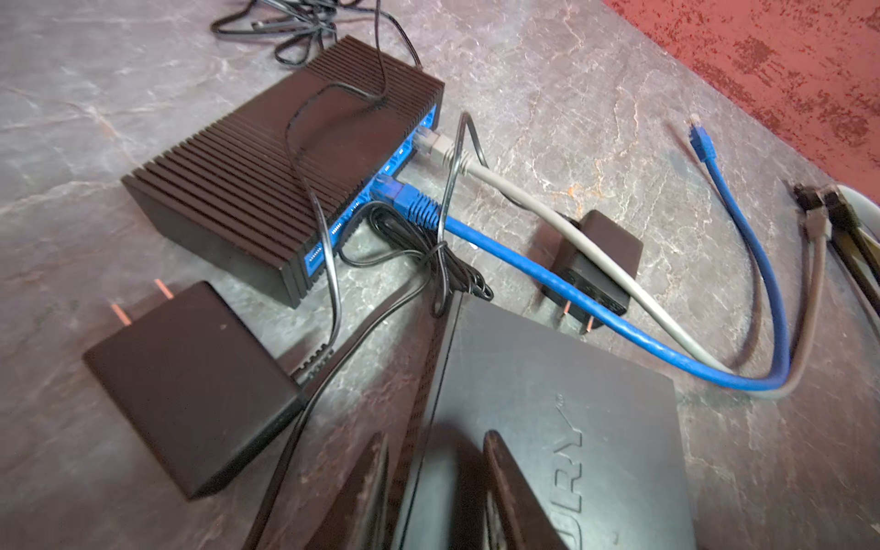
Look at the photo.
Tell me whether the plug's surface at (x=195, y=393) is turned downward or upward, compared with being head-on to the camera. Up
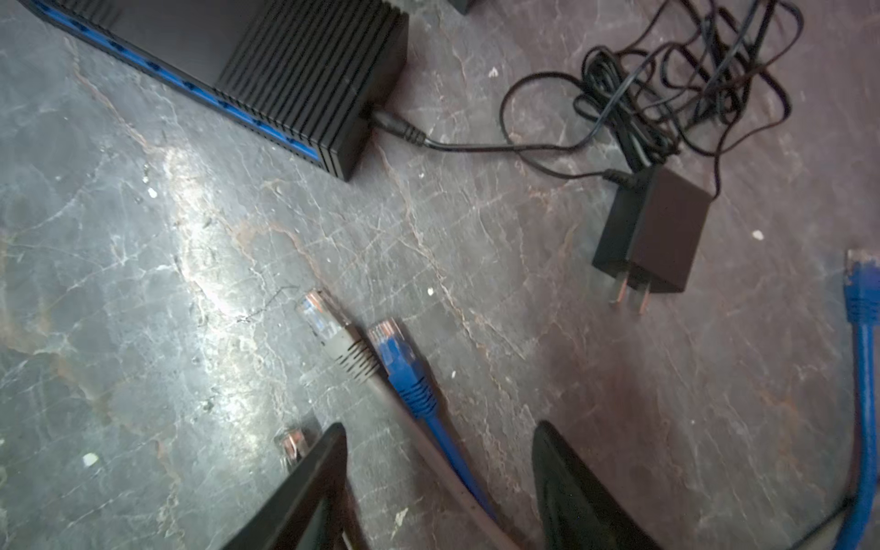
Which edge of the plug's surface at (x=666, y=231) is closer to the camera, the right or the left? Left
